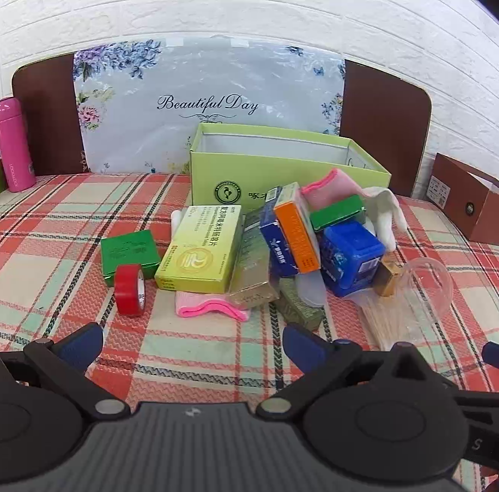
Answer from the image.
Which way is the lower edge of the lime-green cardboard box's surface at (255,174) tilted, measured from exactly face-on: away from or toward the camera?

away

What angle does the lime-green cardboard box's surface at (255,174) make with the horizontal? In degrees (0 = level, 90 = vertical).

88 degrees

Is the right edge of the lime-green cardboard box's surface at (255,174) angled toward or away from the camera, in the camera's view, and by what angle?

away by 5 degrees

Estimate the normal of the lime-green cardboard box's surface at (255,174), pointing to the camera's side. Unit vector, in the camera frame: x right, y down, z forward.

(0.05, 0.63, -0.78)

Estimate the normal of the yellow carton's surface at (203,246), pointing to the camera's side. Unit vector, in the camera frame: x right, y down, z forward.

(-0.06, -0.75, -0.66)

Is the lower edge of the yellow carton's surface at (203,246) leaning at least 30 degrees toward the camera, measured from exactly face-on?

yep

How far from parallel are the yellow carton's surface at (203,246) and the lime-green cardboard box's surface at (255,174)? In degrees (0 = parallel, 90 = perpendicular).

88 degrees

